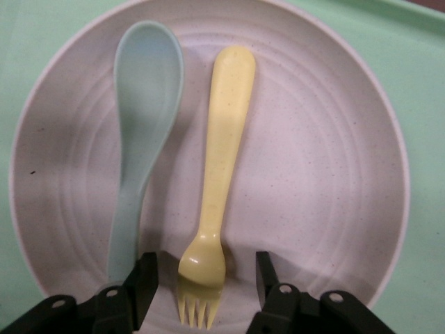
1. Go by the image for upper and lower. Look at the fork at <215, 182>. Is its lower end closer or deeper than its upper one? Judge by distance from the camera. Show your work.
Ends: lower <192, 326>; upper <238, 45>
Axis, upper to lower (right, down, forward): [-0.16, 0.98, 0.09]
Result: Deeper
